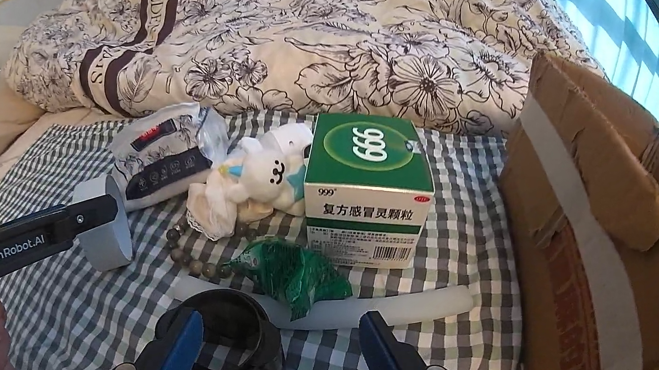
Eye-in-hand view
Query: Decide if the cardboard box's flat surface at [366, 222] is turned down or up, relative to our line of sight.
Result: down
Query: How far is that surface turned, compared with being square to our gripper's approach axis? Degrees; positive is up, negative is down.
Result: -35
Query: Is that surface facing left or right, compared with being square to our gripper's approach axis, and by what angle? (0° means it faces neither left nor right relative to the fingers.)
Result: 12° left
